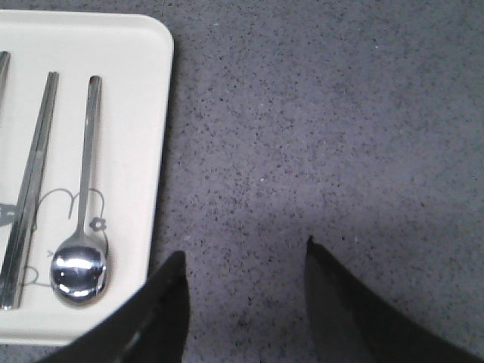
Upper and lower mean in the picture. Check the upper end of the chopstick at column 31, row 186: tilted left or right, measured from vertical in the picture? right
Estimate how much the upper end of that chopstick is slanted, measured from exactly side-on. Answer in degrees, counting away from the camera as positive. 20
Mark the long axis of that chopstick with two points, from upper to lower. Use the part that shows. column 53, row 71 and column 7, row 309
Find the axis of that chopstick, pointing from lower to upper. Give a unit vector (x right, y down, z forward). [-0.03, -0.94, 0.35]
